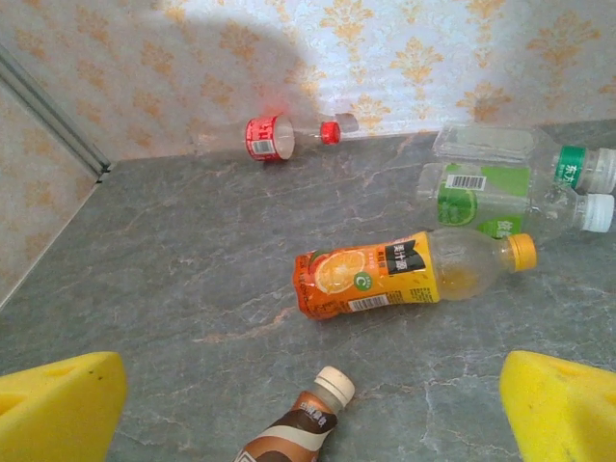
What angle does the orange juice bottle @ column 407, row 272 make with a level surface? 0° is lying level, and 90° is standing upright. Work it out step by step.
Ends: left column 295, row 292; right column 534, row 248
Axis, right to left (right, down, forward): (-0.95, 0.20, 0.22)
Up: (-0.32, -0.61, -0.73)
Result: 1 degree.

